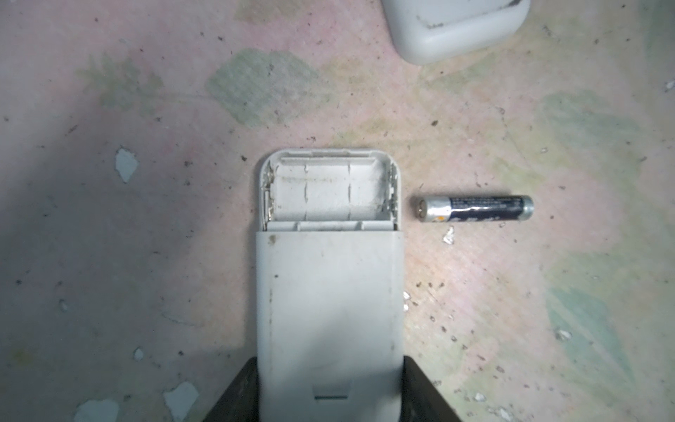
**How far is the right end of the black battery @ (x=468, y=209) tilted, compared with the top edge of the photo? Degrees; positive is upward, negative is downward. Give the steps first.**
Ends: right (x=534, y=209); left (x=416, y=209)
Result: 0

